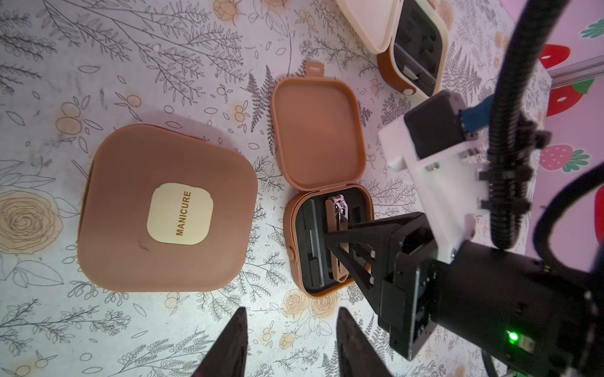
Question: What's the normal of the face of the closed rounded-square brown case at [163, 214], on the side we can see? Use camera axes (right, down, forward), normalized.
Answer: [0.50, 0.04, -0.87]

